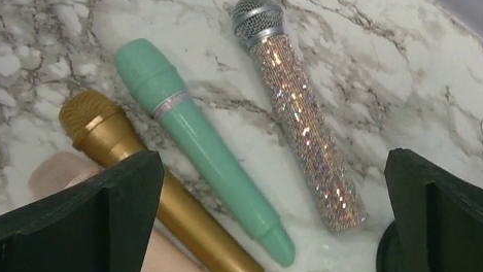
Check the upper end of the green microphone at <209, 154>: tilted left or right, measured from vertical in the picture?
left

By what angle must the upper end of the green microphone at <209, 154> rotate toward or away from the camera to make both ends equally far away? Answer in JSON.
{"turn": "toward", "degrees": 3}

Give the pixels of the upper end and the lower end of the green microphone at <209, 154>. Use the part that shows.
<125, 44> and <293, 261>

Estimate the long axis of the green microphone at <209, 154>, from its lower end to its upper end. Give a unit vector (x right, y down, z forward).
[-0.61, -0.79, 0.03]

